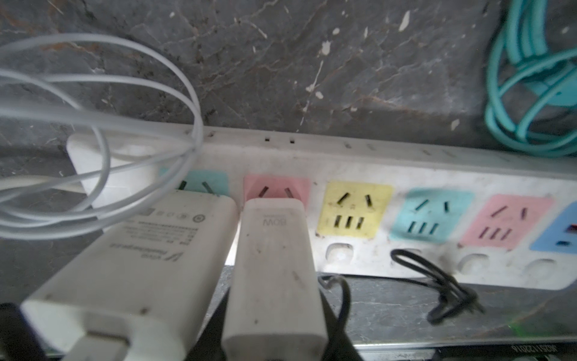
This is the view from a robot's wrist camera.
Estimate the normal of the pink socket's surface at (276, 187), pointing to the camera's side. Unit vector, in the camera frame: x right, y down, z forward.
[0.05, 0.40, -0.91]

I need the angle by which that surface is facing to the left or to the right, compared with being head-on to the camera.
0°.

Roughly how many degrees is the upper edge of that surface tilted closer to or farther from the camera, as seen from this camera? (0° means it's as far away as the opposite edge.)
26° closer to the camera.

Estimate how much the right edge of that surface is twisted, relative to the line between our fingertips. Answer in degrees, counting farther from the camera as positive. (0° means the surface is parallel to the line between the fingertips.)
-1

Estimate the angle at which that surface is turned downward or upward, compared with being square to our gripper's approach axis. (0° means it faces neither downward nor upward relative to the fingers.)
3° upward.

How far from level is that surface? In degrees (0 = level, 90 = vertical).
6°.

